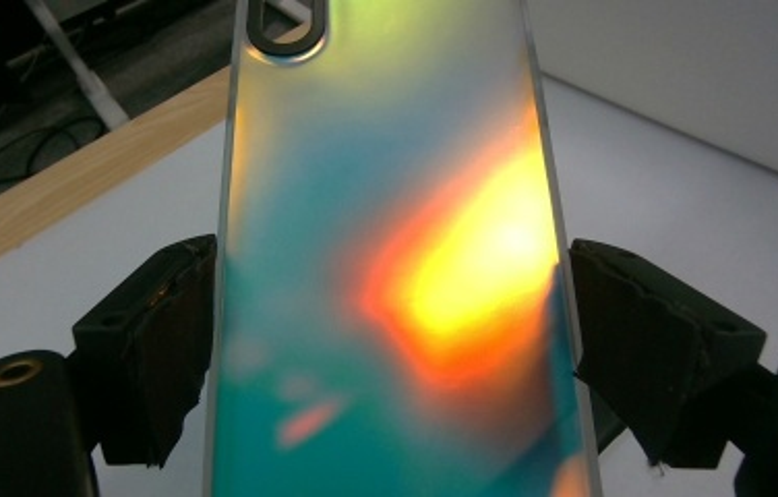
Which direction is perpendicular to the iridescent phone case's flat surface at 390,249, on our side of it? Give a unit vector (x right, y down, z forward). x=0.08, y=-0.23, z=-0.97
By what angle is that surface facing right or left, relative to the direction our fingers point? 0 degrees.
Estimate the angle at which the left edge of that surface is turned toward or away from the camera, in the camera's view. Toward by 5 degrees.
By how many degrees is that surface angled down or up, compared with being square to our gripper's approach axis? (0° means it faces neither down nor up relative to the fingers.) Up by 31 degrees.
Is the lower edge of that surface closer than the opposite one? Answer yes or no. Yes.
